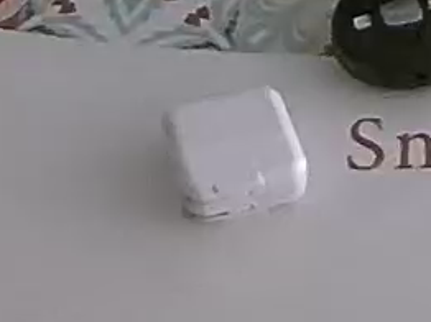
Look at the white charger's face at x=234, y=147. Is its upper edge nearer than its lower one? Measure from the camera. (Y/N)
N
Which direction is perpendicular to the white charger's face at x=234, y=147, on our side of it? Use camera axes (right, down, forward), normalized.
[-0.08, -0.47, -0.88]
